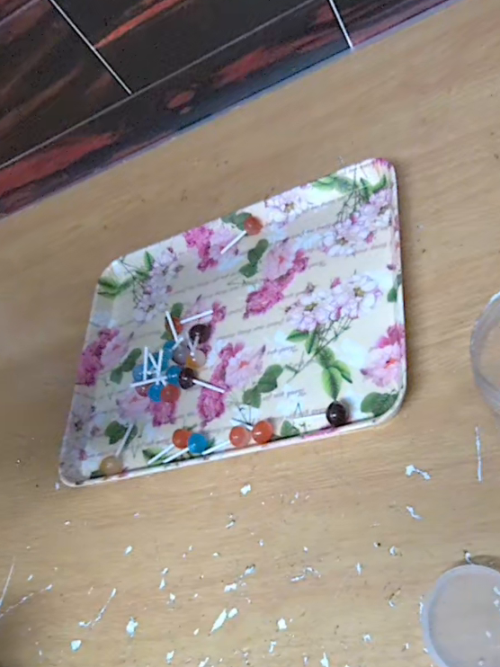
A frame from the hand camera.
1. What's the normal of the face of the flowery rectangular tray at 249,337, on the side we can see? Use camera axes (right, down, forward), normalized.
x=-0.52, y=-0.50, z=-0.69
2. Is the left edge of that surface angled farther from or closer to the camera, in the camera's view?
Farther
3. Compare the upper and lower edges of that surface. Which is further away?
Upper
